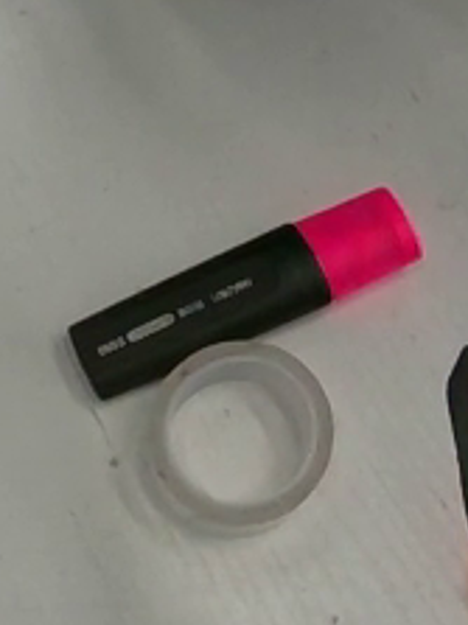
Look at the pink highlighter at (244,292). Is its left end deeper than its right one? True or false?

False

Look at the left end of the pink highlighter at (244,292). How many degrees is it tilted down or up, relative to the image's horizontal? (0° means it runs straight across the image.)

Down by 24°

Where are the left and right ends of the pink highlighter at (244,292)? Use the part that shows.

(81,364) and (409,220)

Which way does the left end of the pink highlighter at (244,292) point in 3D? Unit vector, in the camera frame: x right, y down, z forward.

x=-0.89, y=0.39, z=-0.22

